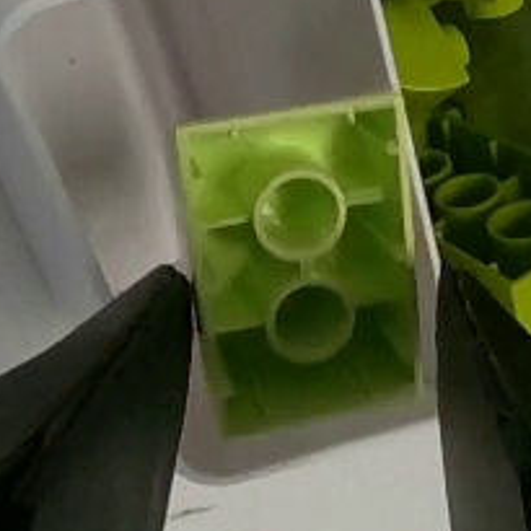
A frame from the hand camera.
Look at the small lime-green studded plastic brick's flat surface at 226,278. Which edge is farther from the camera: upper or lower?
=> the lower edge
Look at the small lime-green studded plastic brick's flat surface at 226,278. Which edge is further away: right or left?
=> the right edge
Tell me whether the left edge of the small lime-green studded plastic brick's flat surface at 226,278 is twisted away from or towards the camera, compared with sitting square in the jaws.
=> towards the camera
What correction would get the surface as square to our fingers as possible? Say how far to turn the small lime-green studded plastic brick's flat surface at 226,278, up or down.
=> turn it 36° down
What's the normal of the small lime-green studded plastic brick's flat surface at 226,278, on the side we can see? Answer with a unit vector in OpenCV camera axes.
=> x=0.17, y=0.33, z=-0.93
